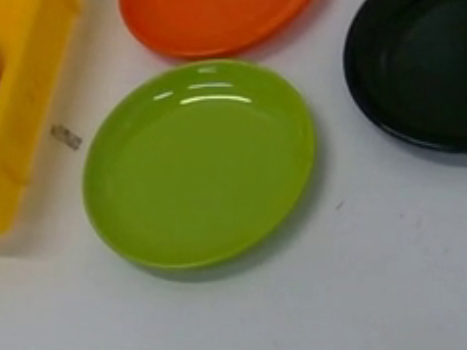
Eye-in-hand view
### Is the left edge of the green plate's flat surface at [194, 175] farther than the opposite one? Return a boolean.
True

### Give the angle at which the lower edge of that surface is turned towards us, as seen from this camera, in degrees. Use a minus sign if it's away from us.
32

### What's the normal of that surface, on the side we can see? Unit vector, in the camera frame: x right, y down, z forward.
(-0.24, -0.52, -0.82)

